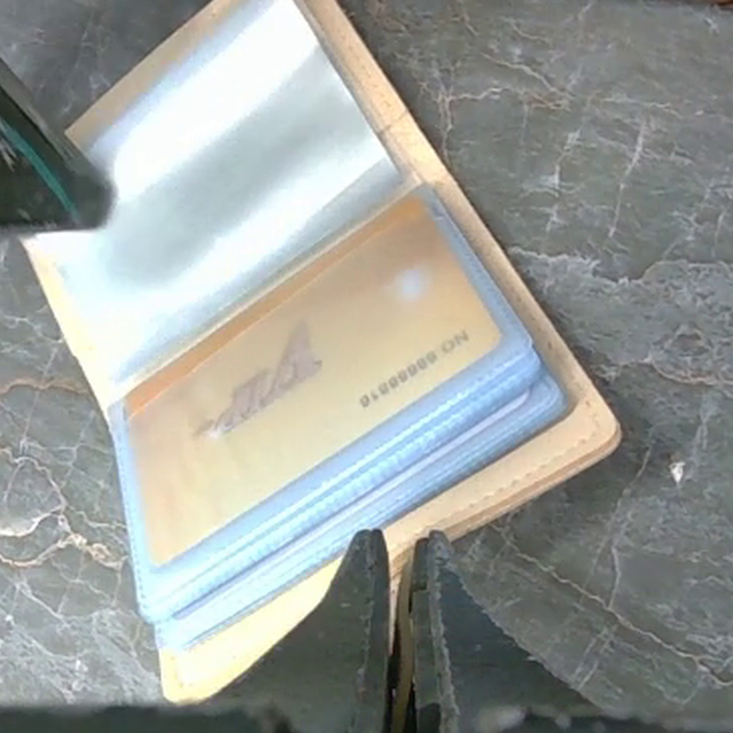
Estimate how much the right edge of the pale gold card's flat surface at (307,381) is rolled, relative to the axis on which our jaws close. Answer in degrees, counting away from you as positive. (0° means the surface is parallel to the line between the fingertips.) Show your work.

Normal (right, down, forward): (-0.50, -0.50, -0.71)
Line between the fingertips: (1.00, 0.00, -0.06)
Result: -27

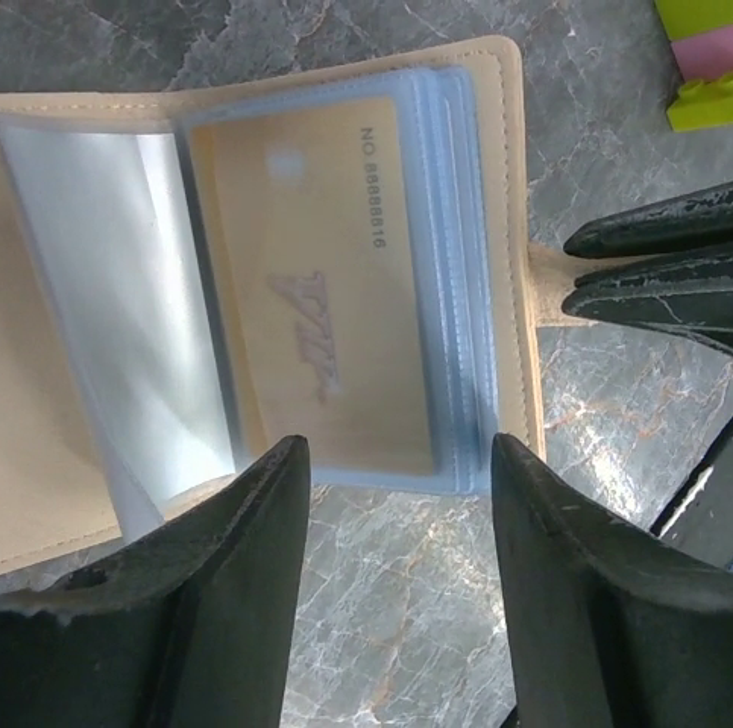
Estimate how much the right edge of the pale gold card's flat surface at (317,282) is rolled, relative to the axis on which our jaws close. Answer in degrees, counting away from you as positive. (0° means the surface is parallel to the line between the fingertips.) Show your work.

Normal (right, down, forward): (-0.37, 0.30, -0.88)
Line between the fingertips: (1.00, -0.01, -0.06)
Result: -19

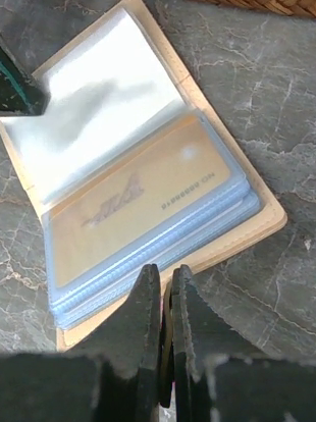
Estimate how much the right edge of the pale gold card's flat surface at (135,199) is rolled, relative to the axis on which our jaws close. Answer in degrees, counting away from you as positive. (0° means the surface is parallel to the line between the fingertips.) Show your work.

Normal (right, down, forward): (-0.52, -0.53, -0.68)
Line between the fingertips: (1.00, 0.00, -0.04)
Result: -29

